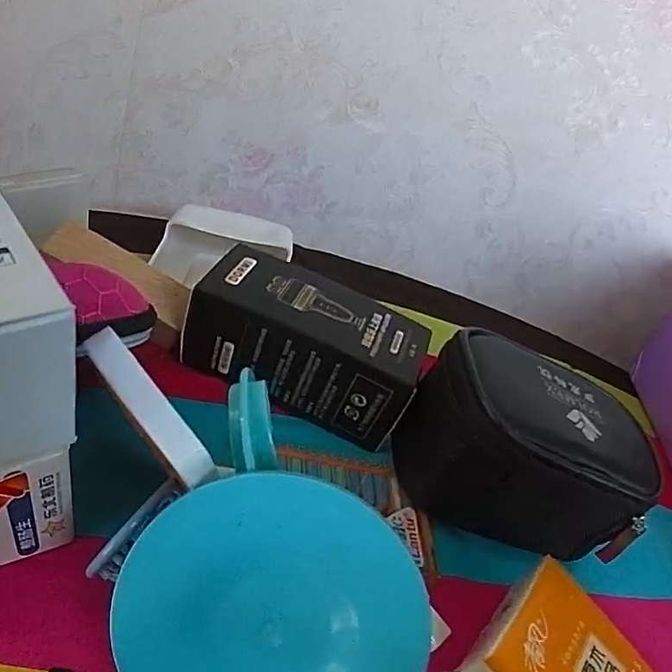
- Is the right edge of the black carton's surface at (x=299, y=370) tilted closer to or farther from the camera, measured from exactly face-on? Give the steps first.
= Normal (right, down, forward): [-0.27, 0.52, -0.81]
Result: Closer.
